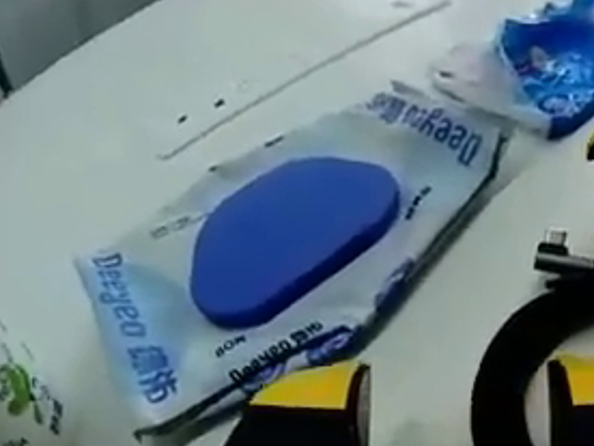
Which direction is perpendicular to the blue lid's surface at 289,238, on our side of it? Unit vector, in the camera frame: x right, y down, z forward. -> x=-0.28, y=-0.64, z=-0.72
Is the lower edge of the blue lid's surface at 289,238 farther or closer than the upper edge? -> closer
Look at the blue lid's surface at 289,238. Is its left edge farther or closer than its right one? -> farther
